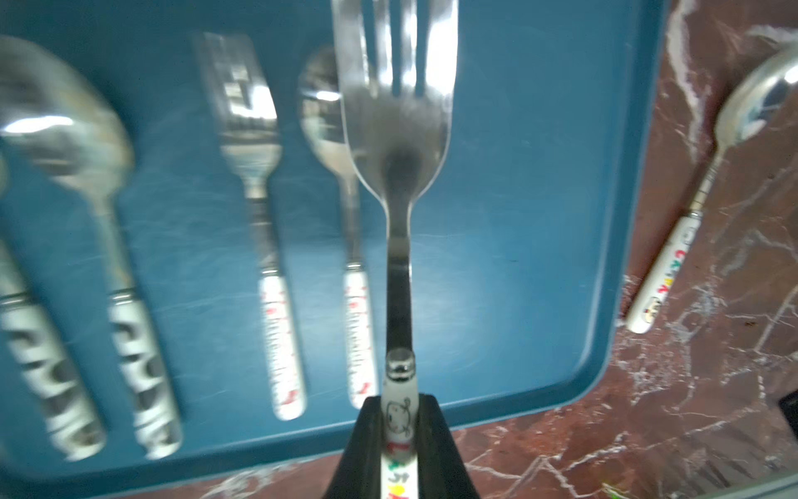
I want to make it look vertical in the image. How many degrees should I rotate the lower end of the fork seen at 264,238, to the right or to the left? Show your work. Ends: lower 292,419; upper 232,34
Result: Turn it left by 9 degrees.
